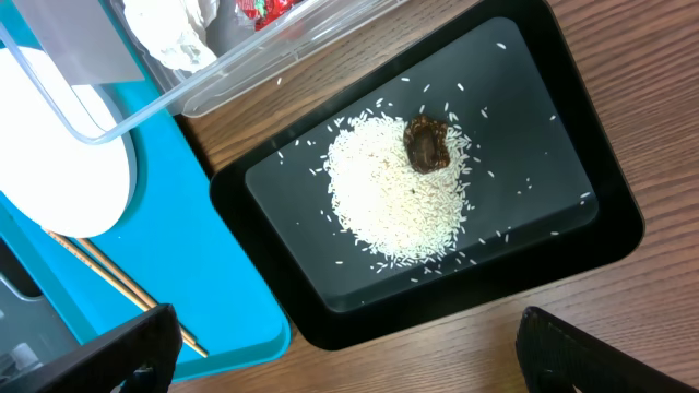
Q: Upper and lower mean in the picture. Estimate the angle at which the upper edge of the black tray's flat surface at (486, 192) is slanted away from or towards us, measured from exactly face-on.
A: 20 degrees towards us
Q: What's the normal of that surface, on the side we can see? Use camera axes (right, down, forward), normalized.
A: x=-0.23, y=0.34, z=-0.91
